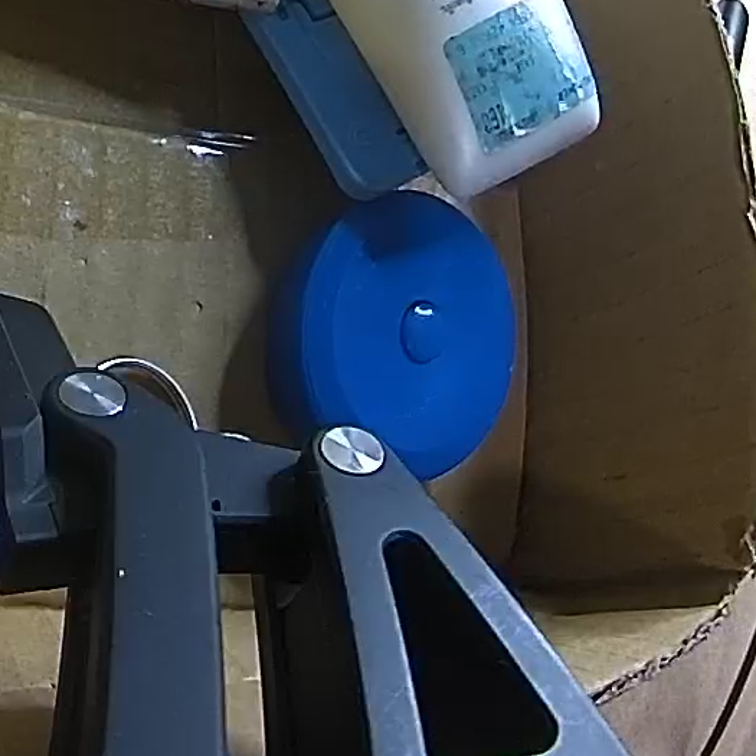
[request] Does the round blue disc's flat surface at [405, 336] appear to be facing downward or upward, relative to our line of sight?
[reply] Up
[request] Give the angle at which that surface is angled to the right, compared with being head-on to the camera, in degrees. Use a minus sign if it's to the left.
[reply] 38
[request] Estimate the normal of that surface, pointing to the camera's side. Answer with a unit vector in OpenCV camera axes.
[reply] (0.58, -0.15, -0.80)
